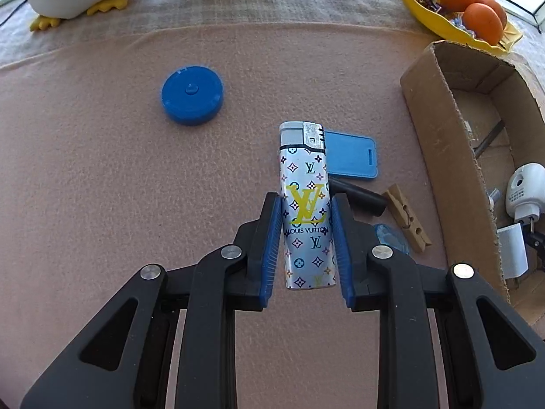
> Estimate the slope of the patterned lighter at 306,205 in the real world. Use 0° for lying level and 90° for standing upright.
4°
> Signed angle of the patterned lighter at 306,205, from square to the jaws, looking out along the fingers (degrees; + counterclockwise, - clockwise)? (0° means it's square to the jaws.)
3
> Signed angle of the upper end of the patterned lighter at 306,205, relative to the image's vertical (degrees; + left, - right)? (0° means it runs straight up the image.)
2
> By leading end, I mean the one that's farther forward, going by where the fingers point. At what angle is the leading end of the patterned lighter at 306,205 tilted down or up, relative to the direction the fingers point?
51° up
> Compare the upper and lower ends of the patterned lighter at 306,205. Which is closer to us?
Lower
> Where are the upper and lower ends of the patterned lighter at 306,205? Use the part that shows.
303,121 and 310,289
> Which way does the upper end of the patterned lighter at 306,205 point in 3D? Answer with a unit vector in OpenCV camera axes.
x=0.00, y=-0.99, z=0.15
